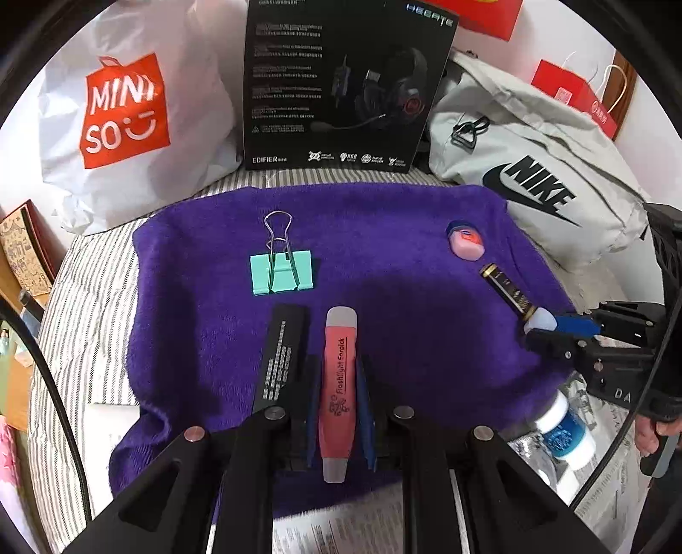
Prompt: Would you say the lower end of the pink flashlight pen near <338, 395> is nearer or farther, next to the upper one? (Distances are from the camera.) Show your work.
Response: Ends: lower <333, 482>; upper <343, 306>
Axis, upper to lower (right, down, forward): (-0.05, 0.83, -0.56)
Result: Nearer.

